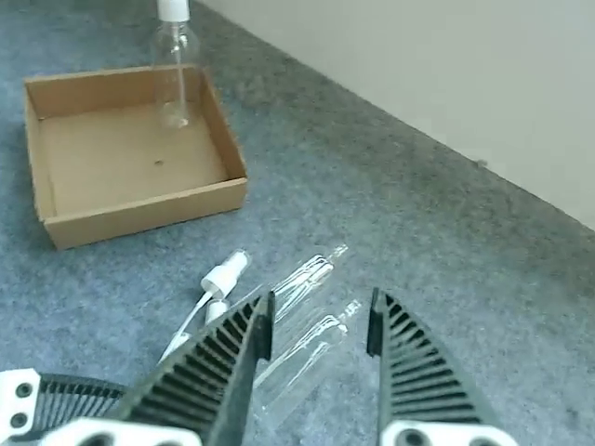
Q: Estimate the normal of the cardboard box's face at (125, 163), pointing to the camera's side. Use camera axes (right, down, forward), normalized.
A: [0.20, -0.52, -0.83]
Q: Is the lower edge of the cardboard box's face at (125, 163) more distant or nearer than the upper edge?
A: nearer
